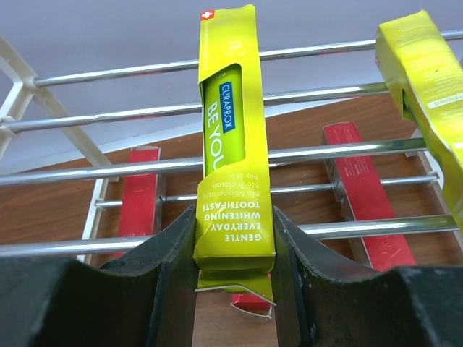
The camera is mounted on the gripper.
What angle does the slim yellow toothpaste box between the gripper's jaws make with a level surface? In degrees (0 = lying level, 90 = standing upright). 5°.
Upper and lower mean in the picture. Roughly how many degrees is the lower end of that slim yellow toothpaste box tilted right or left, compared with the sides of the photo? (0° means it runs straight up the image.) 1° right.
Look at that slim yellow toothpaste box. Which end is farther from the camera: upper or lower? Upper.
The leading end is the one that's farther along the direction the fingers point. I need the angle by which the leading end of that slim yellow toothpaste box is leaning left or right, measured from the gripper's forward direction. 2° left.
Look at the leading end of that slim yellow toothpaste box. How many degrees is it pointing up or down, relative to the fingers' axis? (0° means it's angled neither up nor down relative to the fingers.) 13° up.
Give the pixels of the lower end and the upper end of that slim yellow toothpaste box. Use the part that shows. column 237, row 299 and column 230, row 5
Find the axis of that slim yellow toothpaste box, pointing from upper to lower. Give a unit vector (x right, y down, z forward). x=0.02, y=0.89, z=-0.46
